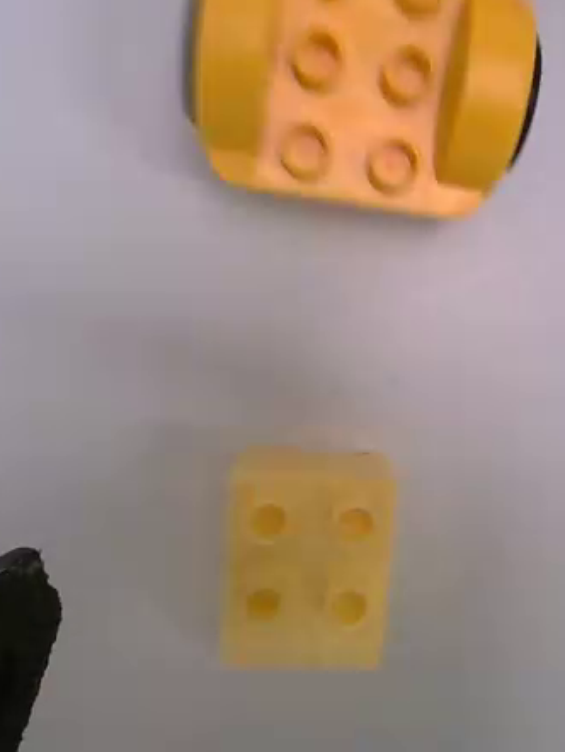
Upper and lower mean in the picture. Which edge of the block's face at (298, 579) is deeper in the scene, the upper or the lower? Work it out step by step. Normal (right, down, forward): x=-0.01, y=0.17, z=-0.98
Result: lower
